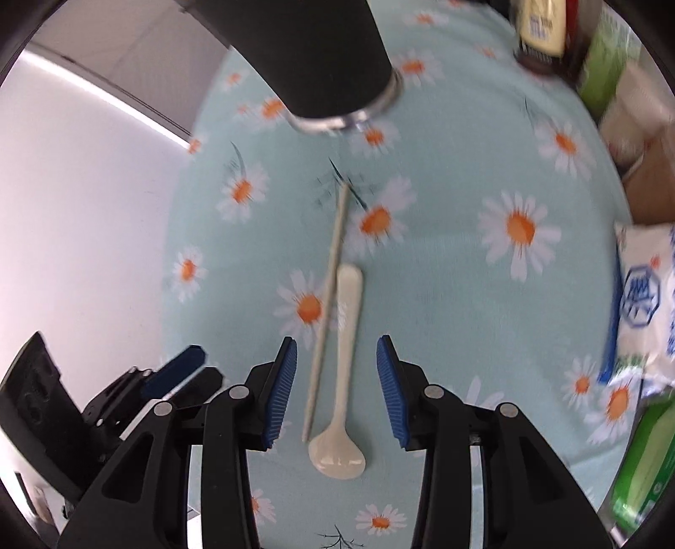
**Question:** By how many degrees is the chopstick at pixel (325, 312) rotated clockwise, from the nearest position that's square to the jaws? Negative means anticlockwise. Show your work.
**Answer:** Ends: upper (346, 181); lower (305, 442)
Axis, lower to upper (right, down, forward): (0.15, -0.98, 0.12)
Fingers: (-0.01, -0.23, 0.97)
Result: 9

